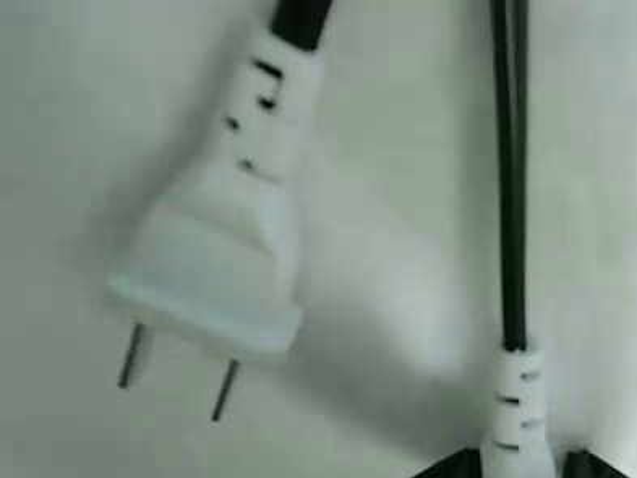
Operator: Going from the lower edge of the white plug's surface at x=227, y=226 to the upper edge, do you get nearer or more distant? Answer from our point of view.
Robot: nearer
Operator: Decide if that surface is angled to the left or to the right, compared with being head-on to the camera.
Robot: left
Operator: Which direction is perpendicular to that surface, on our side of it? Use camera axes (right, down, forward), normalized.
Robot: x=-0.23, y=0.40, z=-0.89
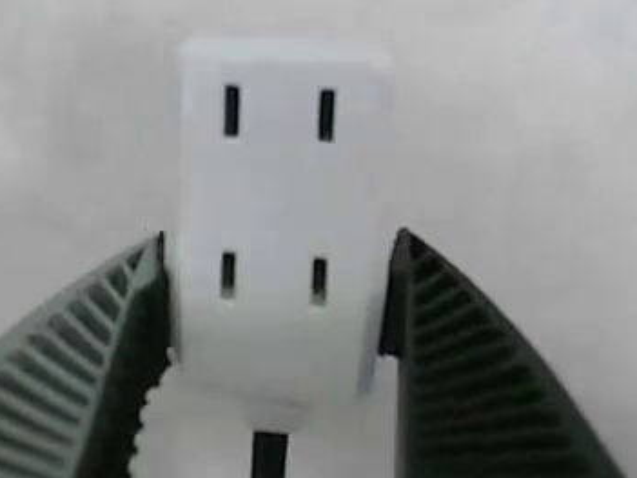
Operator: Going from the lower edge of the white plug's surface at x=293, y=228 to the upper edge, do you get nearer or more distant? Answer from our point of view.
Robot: nearer
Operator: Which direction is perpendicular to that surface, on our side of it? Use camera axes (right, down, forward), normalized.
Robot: x=0.01, y=0.38, z=-0.93
